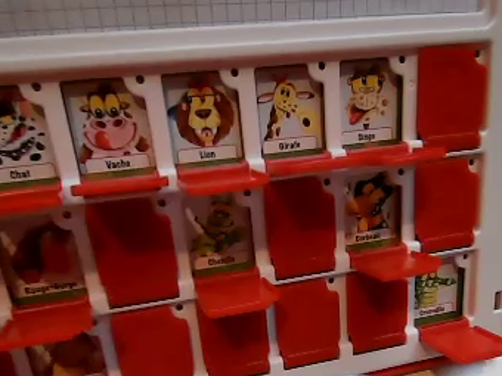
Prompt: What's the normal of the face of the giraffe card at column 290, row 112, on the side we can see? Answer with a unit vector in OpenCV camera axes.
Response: [0.25, 0.13, -0.96]

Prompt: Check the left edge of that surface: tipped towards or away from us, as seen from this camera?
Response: towards

